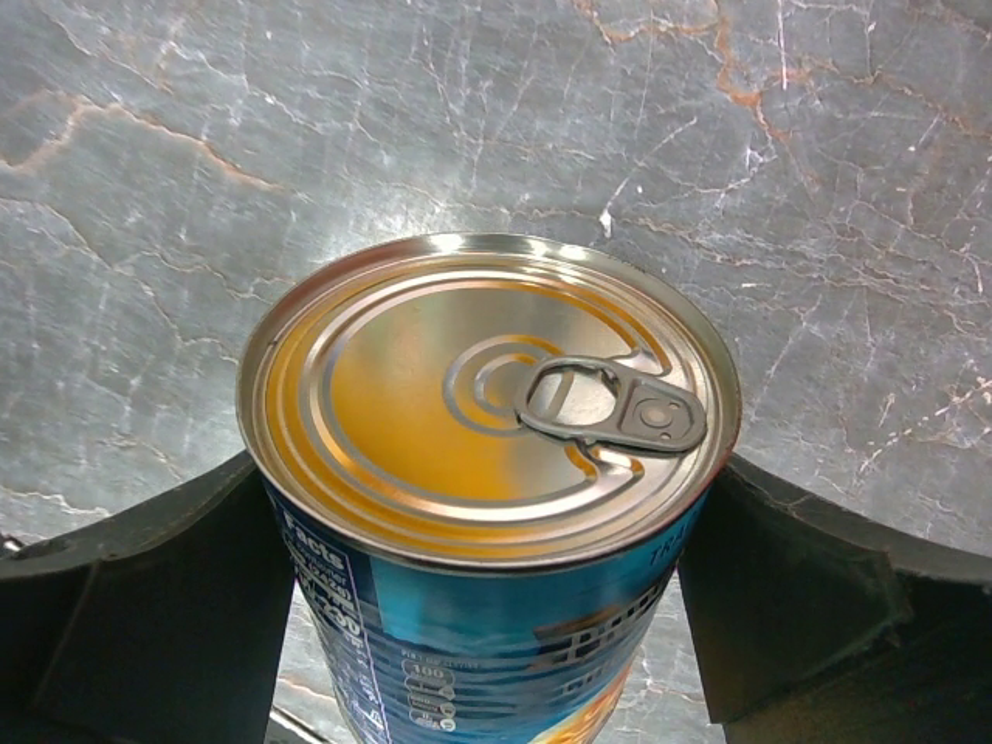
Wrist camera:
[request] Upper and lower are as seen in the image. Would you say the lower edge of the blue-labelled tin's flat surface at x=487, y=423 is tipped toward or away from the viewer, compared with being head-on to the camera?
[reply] toward
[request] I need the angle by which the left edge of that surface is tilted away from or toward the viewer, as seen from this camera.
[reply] away by 1°
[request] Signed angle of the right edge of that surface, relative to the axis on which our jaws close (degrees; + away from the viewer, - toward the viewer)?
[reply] -1
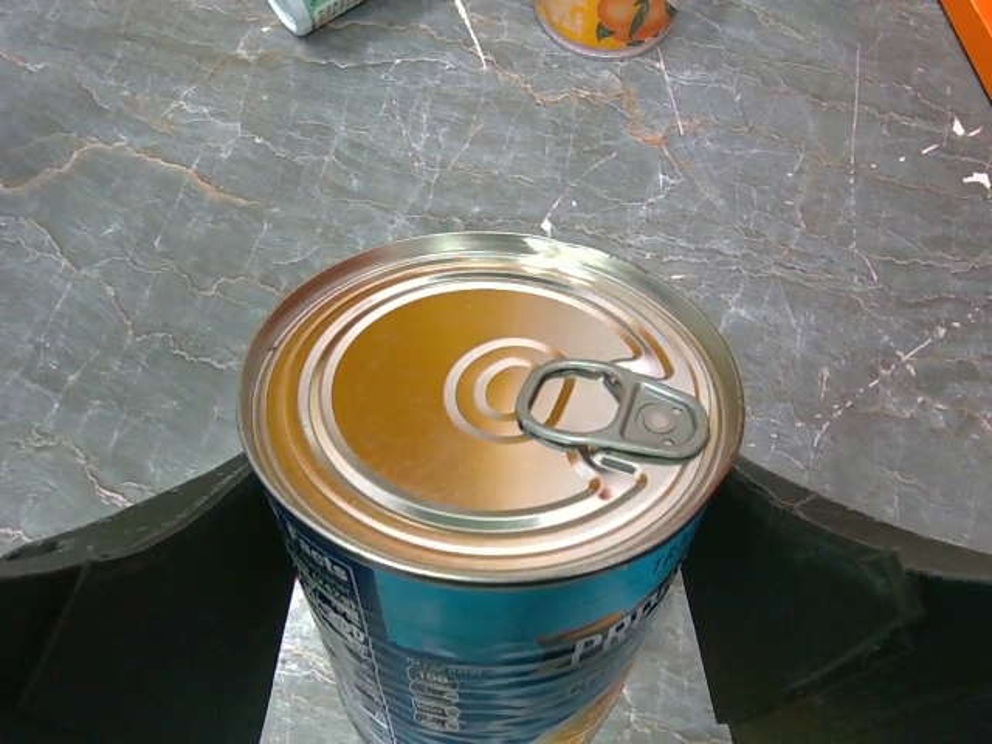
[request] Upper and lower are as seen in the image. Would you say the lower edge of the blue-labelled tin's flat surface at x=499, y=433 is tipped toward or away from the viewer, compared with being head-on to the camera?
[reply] toward
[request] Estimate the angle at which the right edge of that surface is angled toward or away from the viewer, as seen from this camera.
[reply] away by 3°
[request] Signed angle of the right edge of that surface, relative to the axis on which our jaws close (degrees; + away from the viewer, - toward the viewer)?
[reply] 2
